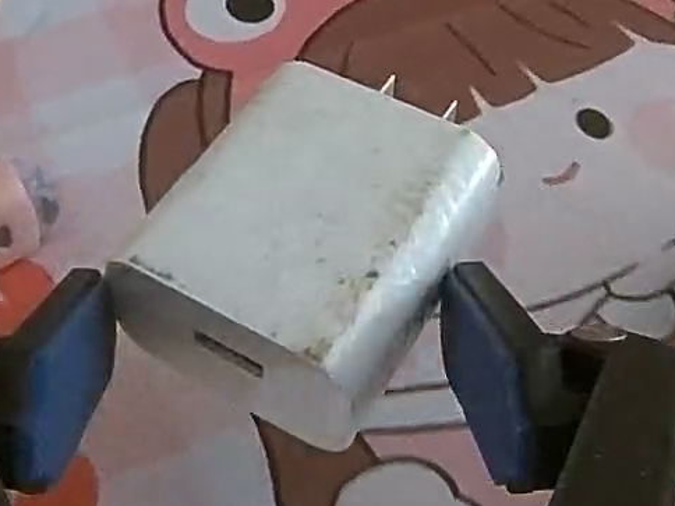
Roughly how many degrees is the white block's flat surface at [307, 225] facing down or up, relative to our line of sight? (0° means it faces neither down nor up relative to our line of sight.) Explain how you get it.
Normal (right, down, forward): [-0.01, -0.59, -0.81]
Result: Up by 38 degrees.

